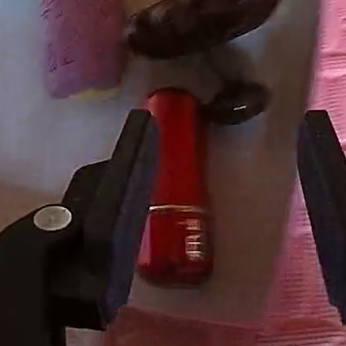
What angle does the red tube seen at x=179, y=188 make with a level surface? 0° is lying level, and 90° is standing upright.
2°
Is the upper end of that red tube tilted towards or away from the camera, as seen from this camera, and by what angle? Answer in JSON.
{"direction": "away", "degrees": 21}
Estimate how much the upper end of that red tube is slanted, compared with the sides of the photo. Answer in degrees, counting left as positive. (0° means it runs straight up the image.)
-1
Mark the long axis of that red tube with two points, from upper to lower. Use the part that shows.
x=181, y=89 and x=178, y=285
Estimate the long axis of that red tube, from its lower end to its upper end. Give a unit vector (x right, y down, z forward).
[0.03, -0.93, 0.37]
